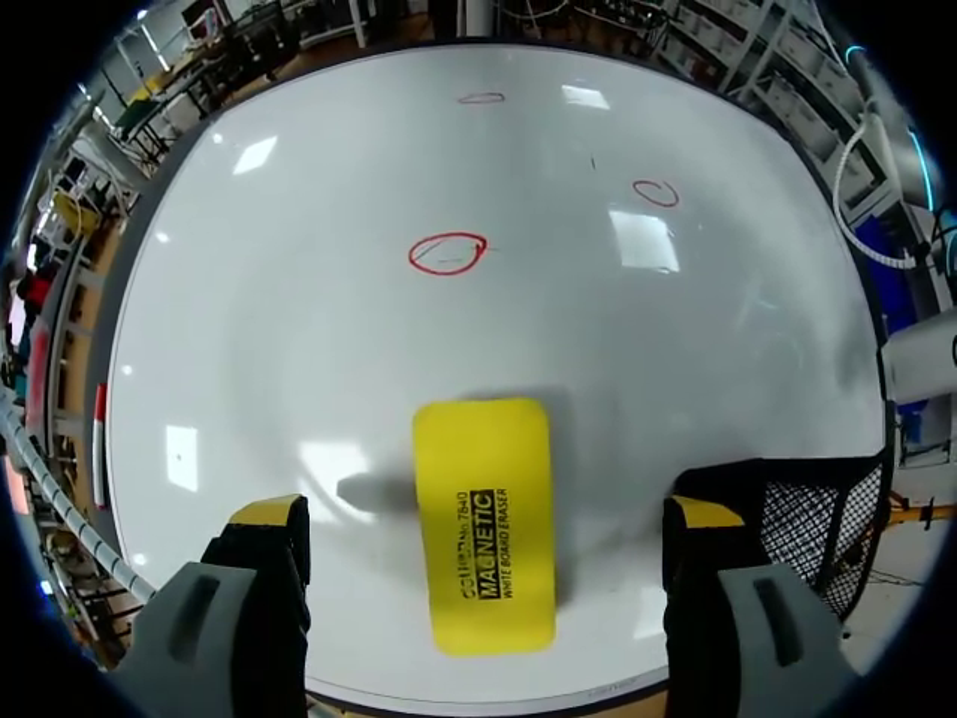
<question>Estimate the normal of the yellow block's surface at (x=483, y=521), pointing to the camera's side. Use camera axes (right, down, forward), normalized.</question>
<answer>x=-0.06, y=-0.24, z=-0.97</answer>
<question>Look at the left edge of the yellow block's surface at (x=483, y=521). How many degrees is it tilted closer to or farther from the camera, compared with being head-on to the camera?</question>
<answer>2 degrees farther from the camera</answer>
